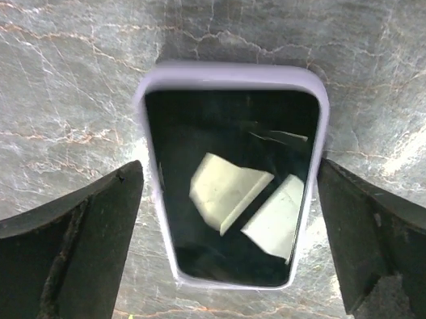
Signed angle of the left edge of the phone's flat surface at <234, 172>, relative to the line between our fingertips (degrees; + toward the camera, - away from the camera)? -6
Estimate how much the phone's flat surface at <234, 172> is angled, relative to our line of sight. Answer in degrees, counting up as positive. -43
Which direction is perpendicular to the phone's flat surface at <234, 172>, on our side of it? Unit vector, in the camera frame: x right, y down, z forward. [-0.15, 0.64, -0.75]
